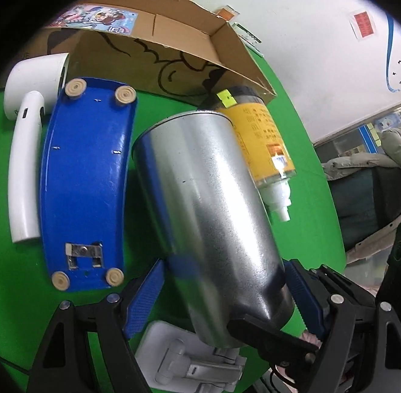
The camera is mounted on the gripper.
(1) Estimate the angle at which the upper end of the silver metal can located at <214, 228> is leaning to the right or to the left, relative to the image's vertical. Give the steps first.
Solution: Ends: upper <176, 115>; lower <256, 340>
Result: 19° left
